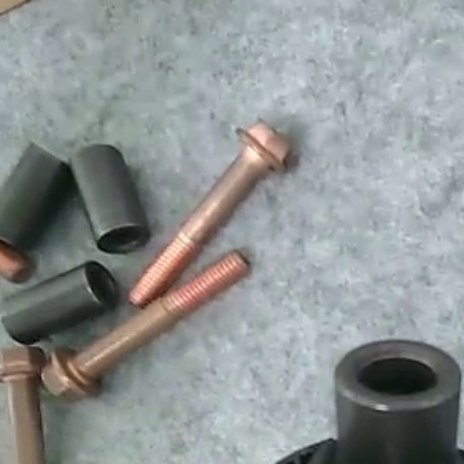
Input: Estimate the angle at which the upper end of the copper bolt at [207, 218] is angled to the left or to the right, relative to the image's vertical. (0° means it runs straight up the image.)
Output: right by 40°
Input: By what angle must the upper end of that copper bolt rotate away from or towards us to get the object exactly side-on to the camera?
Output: turn it away from us by 7°
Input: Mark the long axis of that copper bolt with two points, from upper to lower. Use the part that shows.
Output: [278, 132] and [134, 305]
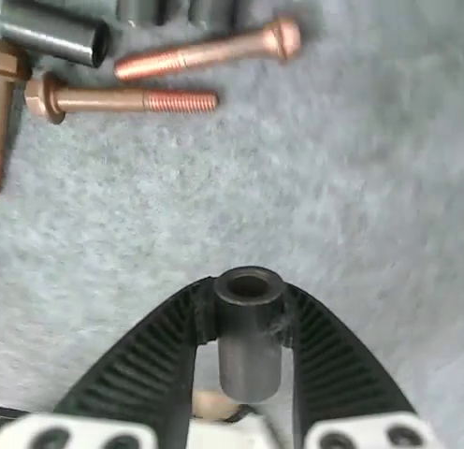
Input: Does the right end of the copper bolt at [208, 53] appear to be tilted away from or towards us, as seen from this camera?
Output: towards
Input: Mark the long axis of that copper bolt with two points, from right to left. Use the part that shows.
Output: [300, 34] and [115, 72]
